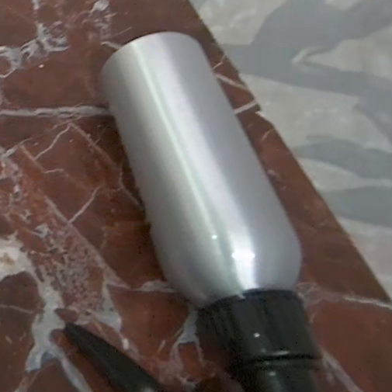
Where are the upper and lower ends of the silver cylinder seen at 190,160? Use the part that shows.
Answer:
136,39 and 250,296
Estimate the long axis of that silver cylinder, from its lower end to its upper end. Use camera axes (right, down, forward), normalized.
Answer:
[-0.32, -0.87, 0.39]
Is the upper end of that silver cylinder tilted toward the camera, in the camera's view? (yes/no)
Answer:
No.
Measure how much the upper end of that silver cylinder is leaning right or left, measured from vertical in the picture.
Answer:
24° left.
